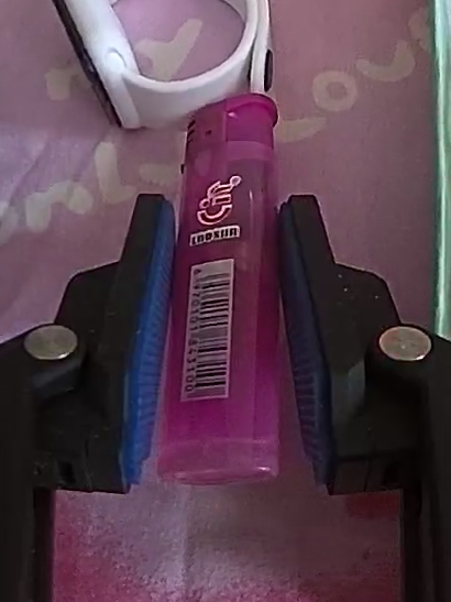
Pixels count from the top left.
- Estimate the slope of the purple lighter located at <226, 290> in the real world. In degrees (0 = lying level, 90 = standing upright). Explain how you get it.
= Ends: upper <229, 94>; lower <222, 484>
Axis, lower to upper (right, down, forward): (0.02, -0.97, 0.25)
Up: (-0.19, -0.21, -0.96)
Result: 2 degrees
